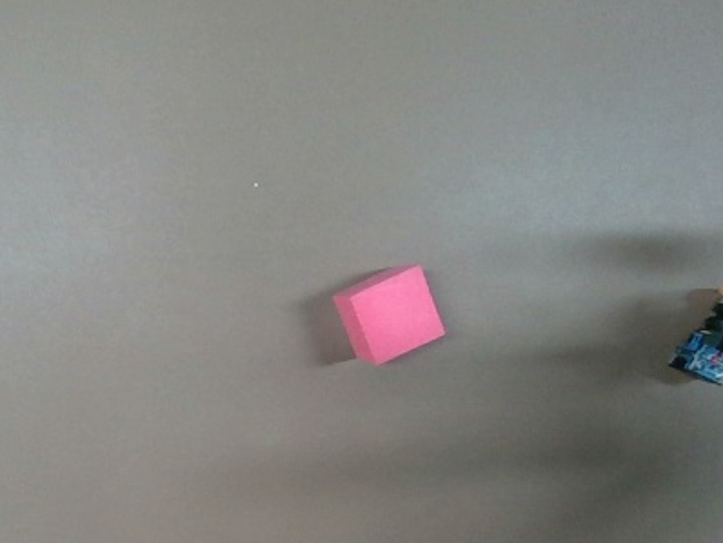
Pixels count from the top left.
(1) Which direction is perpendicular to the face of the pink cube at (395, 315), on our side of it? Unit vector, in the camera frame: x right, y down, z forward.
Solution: [0.25, -0.02, -0.97]
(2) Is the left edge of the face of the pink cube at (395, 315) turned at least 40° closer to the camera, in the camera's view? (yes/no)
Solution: no
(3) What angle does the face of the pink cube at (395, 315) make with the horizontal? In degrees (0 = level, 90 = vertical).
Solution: 0°
